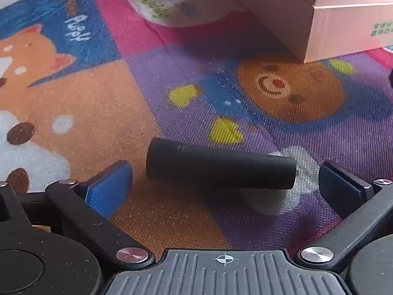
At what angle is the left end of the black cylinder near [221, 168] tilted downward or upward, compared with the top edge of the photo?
Up by 7 degrees
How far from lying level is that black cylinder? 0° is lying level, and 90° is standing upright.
8 degrees
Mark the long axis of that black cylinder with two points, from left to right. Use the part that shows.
[146, 157] and [295, 176]
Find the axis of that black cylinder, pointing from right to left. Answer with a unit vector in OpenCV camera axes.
[-0.99, -0.14, -0.01]
